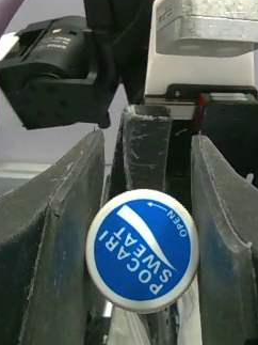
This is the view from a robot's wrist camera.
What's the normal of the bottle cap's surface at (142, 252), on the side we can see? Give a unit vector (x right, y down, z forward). x=-0.09, y=-0.10, z=-0.99
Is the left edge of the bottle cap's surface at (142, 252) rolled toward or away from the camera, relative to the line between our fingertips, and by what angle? away by 1°
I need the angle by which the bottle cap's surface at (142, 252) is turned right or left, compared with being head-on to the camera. left by 4°
